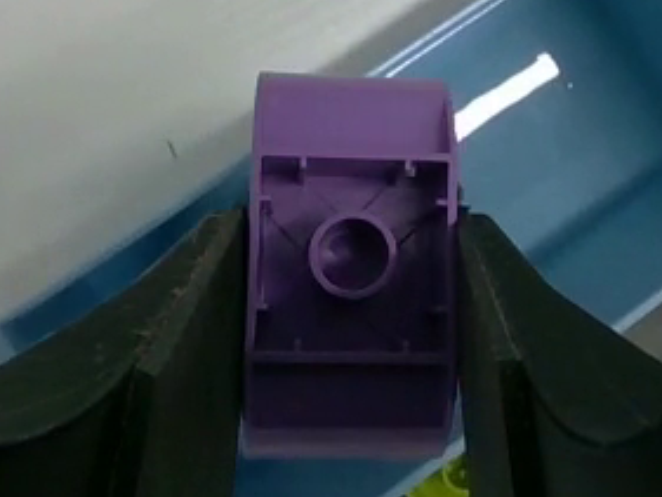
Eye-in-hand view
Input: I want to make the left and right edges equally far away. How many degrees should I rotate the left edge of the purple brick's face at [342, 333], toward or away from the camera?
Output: Turn it 2 deg away from the camera.
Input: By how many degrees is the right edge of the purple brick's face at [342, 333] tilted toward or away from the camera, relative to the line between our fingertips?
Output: 5 deg away.
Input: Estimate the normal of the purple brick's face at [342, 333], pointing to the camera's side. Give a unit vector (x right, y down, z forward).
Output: [0.02, -0.06, -1.00]
